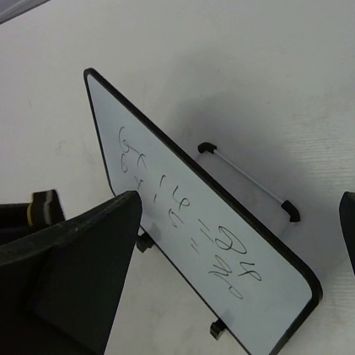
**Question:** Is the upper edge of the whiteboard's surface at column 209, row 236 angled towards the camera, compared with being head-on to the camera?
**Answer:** Yes

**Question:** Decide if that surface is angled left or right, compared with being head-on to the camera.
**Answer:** Left

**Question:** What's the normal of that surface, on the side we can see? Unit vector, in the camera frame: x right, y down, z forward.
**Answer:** [-0.80, 0.47, -0.38]

